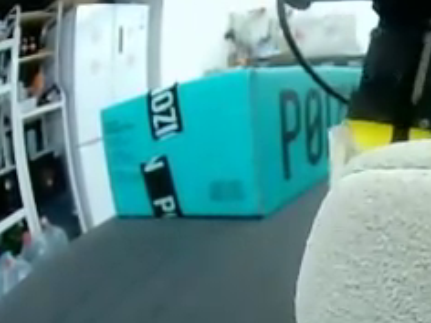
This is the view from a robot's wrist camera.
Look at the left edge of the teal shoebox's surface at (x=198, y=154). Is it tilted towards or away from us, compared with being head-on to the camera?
away

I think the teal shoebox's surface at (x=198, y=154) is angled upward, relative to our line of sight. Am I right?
no

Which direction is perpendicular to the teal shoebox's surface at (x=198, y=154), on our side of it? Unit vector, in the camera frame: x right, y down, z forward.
[-0.61, 0.24, -0.75]

